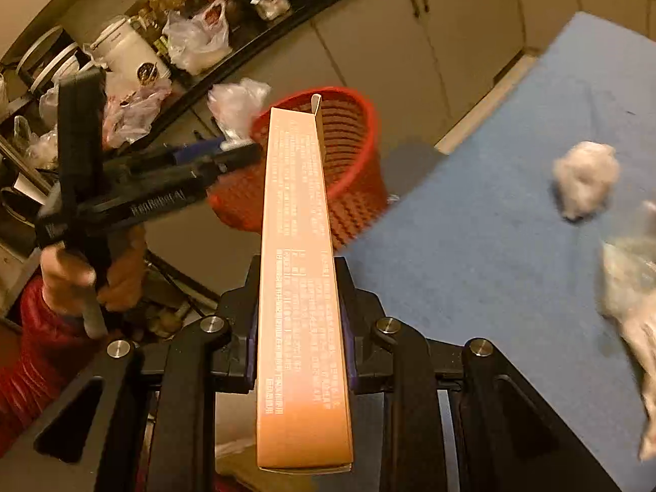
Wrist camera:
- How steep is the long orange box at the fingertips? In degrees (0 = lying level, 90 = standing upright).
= 4 degrees
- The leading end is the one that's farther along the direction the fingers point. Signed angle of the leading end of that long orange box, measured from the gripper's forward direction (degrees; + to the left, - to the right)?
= 1
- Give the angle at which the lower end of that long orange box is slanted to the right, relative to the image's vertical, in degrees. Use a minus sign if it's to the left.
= 1
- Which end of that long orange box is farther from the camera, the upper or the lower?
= upper
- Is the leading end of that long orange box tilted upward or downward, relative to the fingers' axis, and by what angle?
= up by 27 degrees
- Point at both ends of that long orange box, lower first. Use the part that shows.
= (303, 473) and (294, 107)
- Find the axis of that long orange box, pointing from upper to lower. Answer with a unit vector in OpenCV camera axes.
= [0.08, 0.80, -0.59]
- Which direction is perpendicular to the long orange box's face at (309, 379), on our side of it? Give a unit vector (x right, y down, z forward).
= [0.11, -0.65, -0.75]
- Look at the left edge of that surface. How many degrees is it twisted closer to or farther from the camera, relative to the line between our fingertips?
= closer by 2 degrees
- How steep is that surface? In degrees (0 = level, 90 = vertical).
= 31 degrees
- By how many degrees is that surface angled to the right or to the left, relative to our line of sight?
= right by 5 degrees
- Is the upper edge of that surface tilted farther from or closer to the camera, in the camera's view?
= farther
